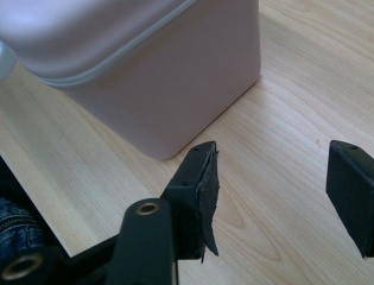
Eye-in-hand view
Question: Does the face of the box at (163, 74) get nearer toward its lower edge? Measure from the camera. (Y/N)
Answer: N

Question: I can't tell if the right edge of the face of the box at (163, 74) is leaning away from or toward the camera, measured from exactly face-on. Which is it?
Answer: Away.

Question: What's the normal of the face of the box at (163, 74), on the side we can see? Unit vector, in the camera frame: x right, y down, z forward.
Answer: x=0.62, y=0.62, z=-0.47

